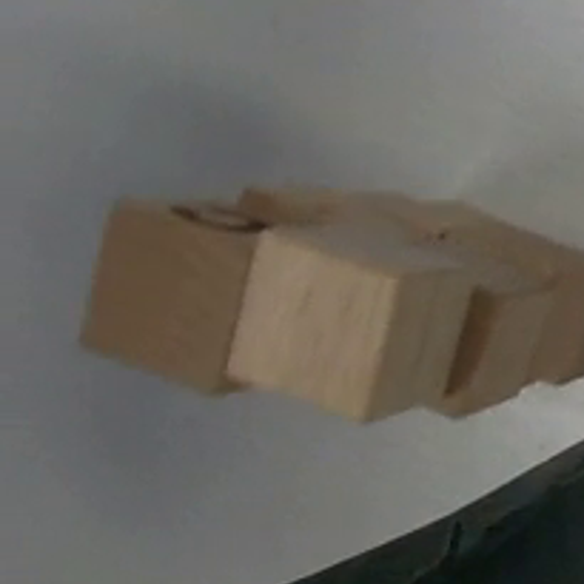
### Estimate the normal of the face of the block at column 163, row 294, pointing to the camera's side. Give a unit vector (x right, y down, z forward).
[-0.58, 0.06, -0.81]

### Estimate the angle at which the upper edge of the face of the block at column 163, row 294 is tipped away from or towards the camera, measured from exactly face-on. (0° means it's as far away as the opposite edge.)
5 deg towards.

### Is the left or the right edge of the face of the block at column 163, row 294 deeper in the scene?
Left.

